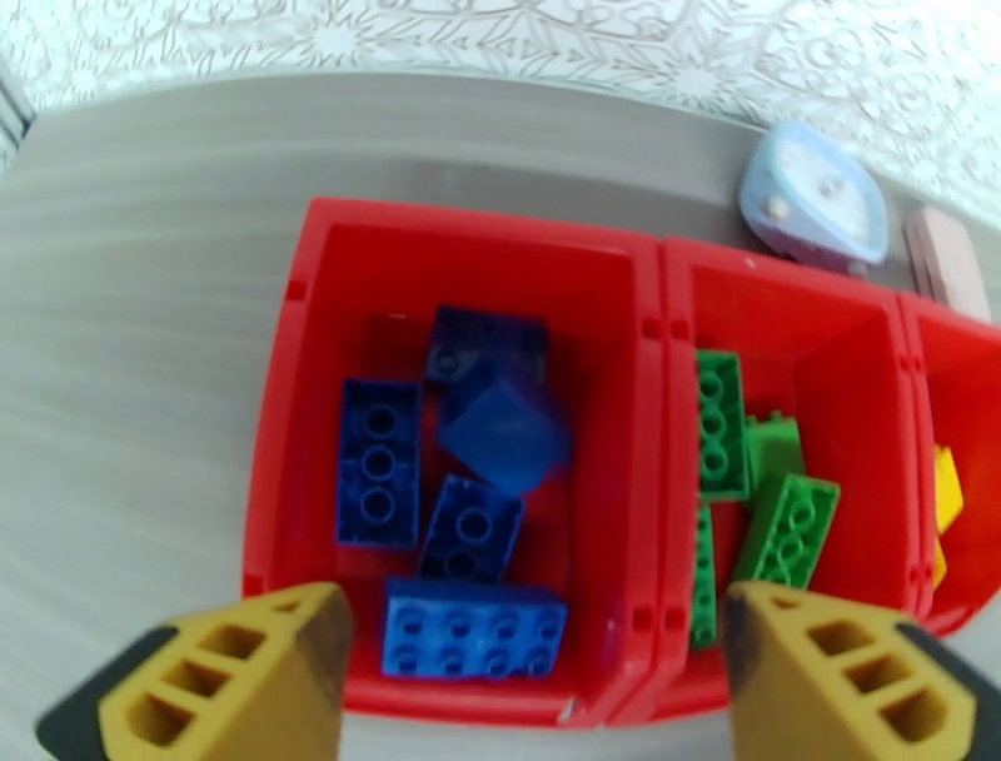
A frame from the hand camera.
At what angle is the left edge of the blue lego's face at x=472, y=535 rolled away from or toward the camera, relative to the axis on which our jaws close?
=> 3 deg toward
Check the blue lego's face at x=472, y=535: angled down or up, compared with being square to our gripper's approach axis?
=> up
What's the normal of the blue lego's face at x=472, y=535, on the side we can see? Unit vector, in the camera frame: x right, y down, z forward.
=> x=0.02, y=-0.19, z=-0.98
